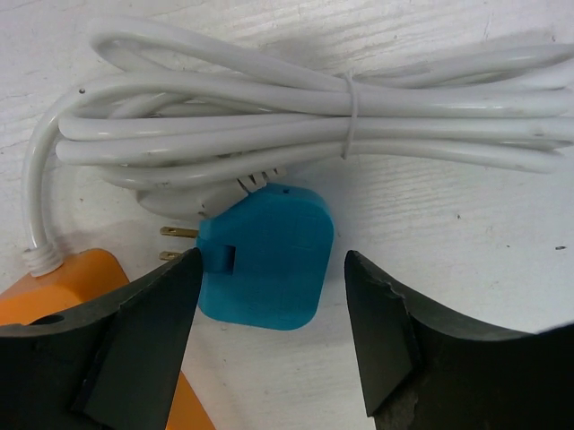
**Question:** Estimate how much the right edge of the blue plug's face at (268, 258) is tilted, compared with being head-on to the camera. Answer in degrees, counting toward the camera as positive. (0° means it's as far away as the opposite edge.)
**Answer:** 6

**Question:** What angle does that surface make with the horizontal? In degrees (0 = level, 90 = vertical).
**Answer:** 2 deg

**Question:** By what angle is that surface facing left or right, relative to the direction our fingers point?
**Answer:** Left by 3 deg

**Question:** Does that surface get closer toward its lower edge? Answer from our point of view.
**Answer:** Nope

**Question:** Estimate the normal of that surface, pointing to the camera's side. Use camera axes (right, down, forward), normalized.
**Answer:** [-0.05, 0.35, -0.94]

